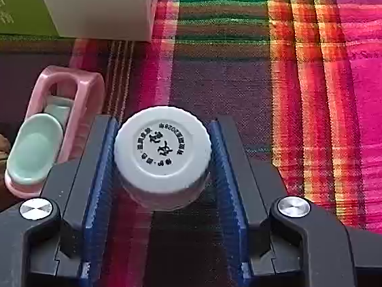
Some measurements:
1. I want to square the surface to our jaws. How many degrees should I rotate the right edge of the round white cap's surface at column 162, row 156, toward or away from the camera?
Turn it away from the camera by 5°.
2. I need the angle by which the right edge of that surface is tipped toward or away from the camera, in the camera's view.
Toward by 5°.
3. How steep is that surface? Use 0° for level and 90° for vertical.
6°.
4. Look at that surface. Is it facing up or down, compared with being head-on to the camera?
Up.
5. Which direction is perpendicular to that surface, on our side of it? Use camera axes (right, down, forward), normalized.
(-0.02, -0.30, -0.95)
